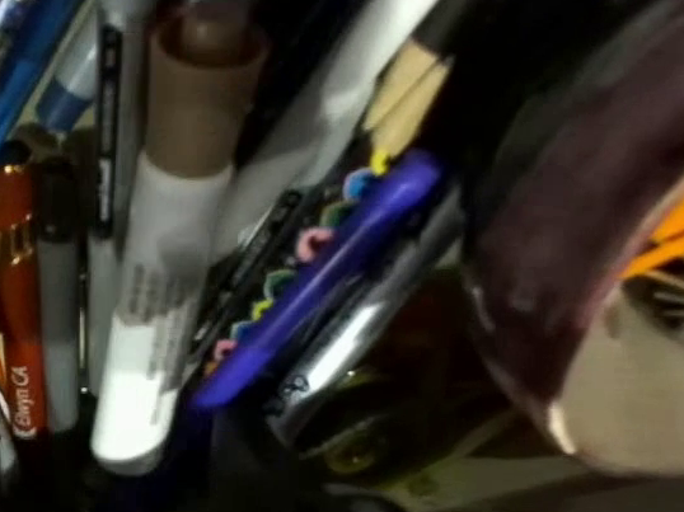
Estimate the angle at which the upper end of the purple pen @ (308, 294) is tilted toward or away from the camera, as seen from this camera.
33° toward

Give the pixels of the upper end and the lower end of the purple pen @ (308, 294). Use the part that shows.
(433, 158) and (196, 417)

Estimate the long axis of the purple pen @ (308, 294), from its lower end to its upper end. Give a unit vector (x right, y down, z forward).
[0.56, -0.67, -0.48]

